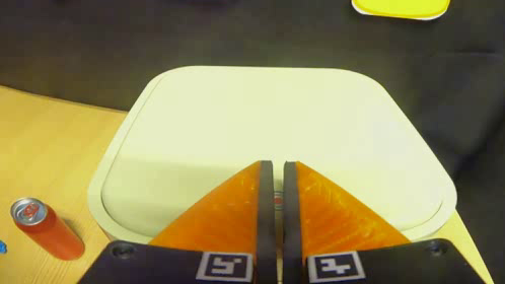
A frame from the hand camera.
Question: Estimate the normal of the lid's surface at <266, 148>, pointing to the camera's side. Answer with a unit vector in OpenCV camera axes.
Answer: (0.02, -0.76, -0.65)

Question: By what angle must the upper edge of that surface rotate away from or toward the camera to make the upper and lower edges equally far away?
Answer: Turn it 48 deg toward the camera.

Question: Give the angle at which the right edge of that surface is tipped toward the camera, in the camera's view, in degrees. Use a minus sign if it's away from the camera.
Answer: -4

